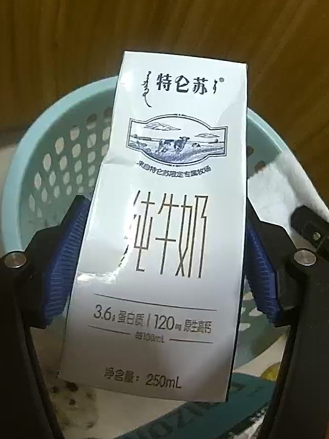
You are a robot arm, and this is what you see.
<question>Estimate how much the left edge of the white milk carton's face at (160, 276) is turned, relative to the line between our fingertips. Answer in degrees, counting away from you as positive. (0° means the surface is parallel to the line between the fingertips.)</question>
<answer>1</answer>
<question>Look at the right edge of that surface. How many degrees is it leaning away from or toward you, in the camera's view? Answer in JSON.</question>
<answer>{"direction": "toward", "degrees": 1}</answer>
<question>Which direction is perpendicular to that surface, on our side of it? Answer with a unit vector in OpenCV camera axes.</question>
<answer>(0.00, -0.22, -0.98)</answer>
